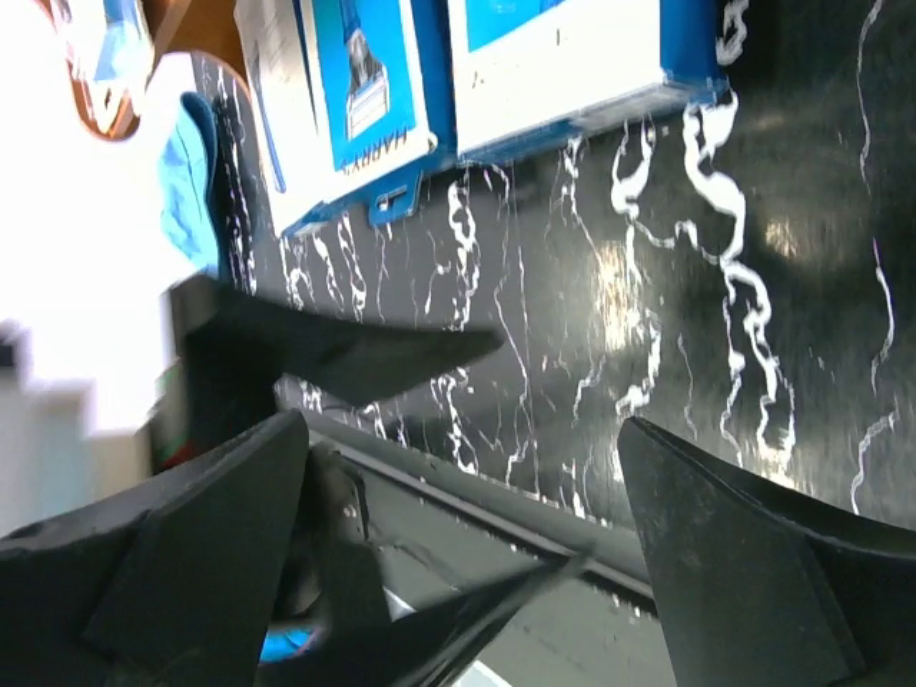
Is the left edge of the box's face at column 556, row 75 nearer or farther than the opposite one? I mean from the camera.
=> Farther.
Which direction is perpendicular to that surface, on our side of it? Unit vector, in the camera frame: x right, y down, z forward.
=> x=-0.81, y=0.11, z=-0.57
